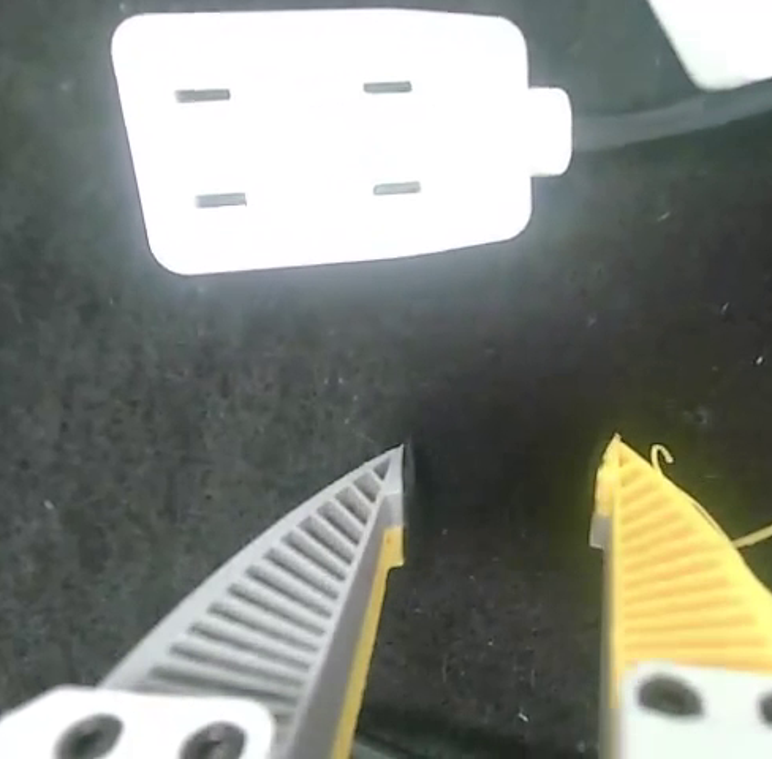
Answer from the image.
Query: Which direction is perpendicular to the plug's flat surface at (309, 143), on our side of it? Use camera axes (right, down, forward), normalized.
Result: (0.06, 0.31, -0.95)
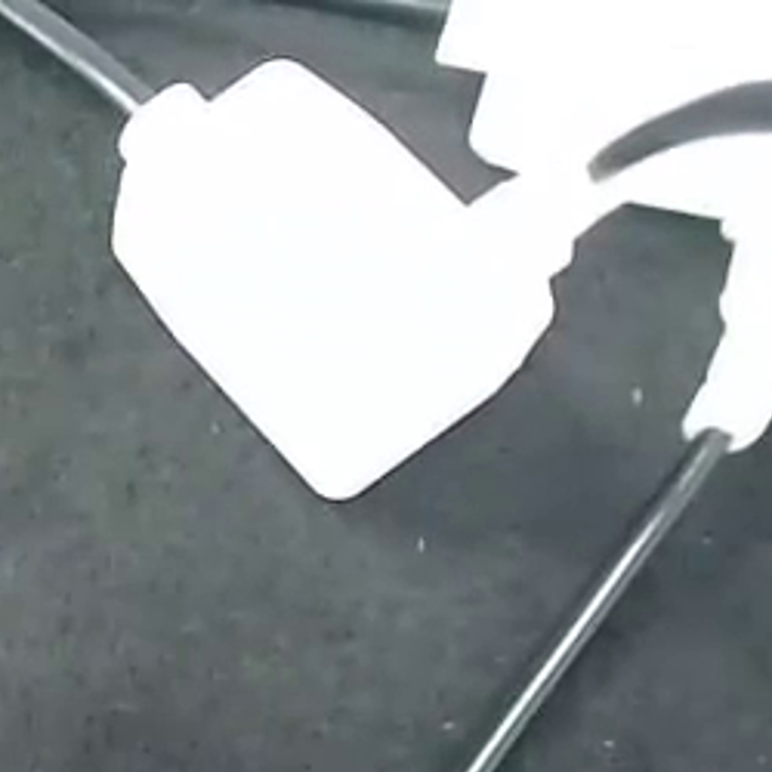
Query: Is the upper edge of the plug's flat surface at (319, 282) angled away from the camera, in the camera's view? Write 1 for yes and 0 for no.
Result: 1
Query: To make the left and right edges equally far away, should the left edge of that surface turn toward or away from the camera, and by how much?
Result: 0°
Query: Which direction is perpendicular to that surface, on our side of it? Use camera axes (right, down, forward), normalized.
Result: (0.05, -0.14, -0.99)
